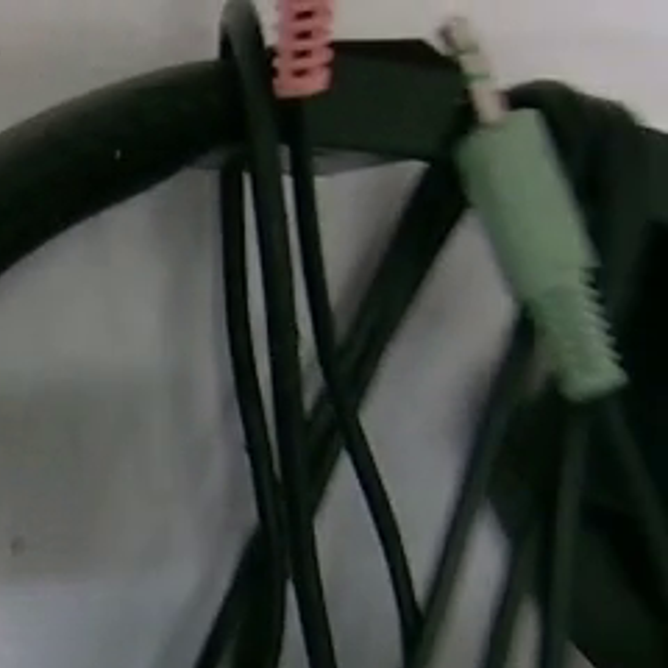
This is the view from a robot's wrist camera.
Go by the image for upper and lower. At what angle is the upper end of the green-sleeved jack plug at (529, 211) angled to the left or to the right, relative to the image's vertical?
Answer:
Left by 21°.
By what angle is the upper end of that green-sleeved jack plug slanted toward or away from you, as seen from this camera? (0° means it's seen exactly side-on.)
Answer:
Away by 7°.
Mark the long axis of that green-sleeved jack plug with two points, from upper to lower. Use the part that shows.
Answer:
(456, 18) and (599, 396)
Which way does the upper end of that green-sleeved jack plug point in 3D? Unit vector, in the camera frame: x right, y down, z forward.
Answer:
[-0.38, -0.92, 0.10]
